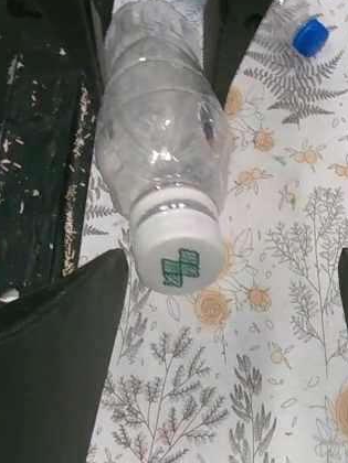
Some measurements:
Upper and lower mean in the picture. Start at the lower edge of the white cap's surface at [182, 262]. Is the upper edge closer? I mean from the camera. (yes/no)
Yes.

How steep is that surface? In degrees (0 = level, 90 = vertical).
54°.

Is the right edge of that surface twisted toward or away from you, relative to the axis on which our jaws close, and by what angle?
Away by 12°.

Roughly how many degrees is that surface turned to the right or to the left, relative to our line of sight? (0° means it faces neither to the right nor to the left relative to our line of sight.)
Right by 9°.

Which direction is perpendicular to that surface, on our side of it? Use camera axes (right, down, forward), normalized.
x=0.10, y=0.63, z=-0.77

